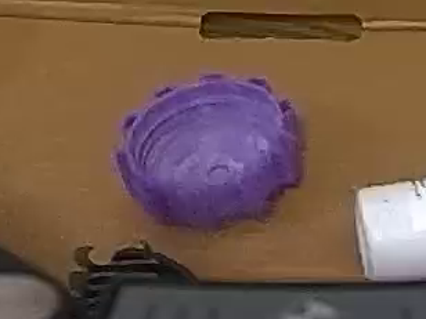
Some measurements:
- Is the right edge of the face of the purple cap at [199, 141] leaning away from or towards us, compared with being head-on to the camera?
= Towards.
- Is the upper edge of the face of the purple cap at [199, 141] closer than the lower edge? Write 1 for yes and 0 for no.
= 0
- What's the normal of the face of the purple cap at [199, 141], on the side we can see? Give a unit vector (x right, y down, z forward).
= [-0.17, -0.67, -0.72]
